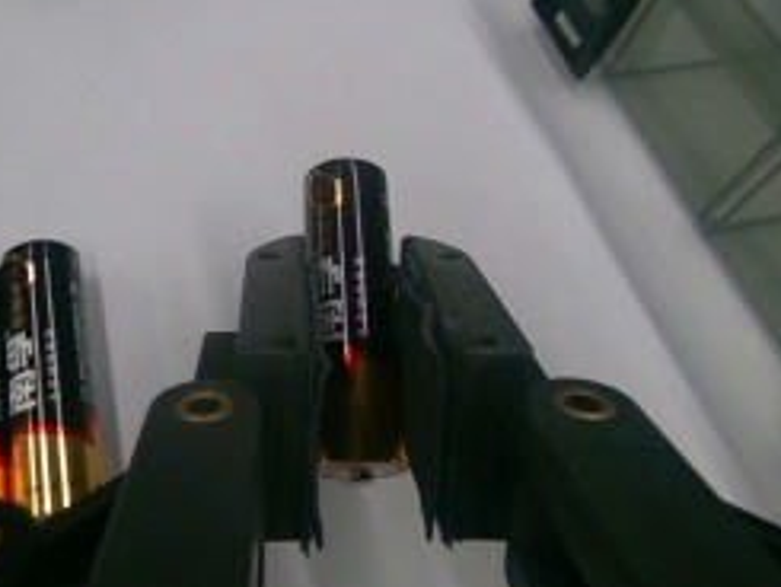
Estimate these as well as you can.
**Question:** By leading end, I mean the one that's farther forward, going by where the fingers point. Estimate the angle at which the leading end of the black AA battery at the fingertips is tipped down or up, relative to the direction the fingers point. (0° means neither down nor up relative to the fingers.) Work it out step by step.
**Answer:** Ends: upper x=344, y=160; lower x=367, y=479
Axis, lower to upper (right, down, forward): [-0.09, -0.93, 0.35]
Fingers: [-0.13, -0.35, 0.93]
Result: Up by 48 deg

